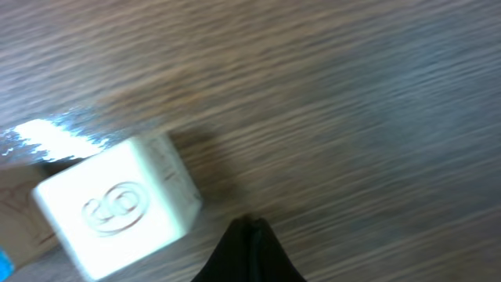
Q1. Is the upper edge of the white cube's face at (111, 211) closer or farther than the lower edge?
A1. closer

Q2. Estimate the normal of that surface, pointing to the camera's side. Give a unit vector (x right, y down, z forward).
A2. x=0.04, y=0.09, z=-1.00

